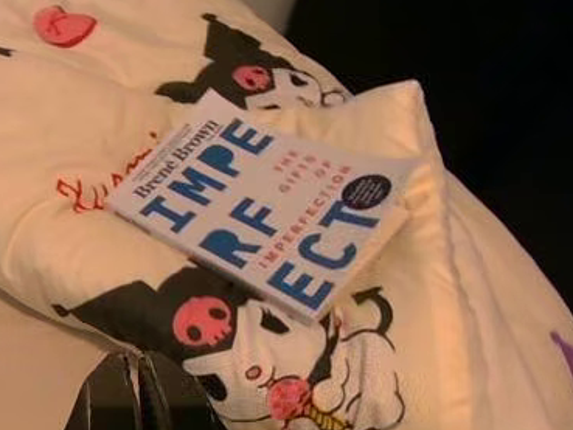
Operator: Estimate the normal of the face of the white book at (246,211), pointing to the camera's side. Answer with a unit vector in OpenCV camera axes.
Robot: [0.03, -0.67, -0.74]
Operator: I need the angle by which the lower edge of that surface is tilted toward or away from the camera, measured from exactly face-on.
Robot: toward the camera by 43°
